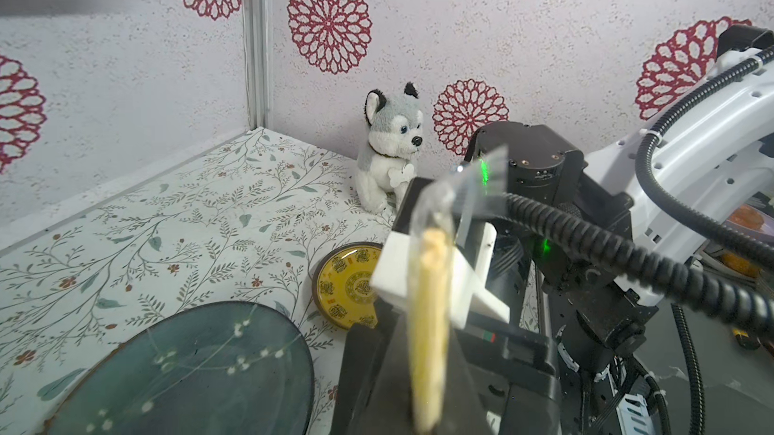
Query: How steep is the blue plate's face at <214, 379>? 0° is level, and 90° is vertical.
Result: 4 degrees.
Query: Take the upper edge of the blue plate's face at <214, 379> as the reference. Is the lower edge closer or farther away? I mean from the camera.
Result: Closer.
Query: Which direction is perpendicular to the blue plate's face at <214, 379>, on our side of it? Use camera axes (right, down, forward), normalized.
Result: (0.16, -0.75, -0.65)
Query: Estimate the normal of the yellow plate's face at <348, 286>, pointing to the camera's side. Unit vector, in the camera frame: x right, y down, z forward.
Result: (0.18, -0.73, -0.66)
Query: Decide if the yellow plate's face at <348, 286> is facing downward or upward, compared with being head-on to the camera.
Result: Up.
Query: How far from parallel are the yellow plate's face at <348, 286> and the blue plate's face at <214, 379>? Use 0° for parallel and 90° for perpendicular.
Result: 1 degree.
